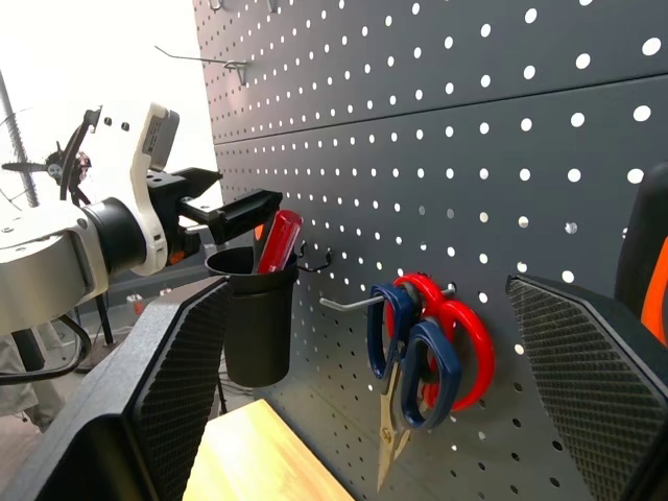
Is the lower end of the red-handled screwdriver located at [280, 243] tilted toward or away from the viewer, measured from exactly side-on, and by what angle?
16 deg away
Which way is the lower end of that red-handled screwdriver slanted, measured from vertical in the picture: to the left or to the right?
left
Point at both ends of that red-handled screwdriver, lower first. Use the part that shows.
[267, 276] and [293, 211]
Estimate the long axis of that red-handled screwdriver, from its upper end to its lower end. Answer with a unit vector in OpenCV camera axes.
x=-0.40, y=0.89, z=0.23
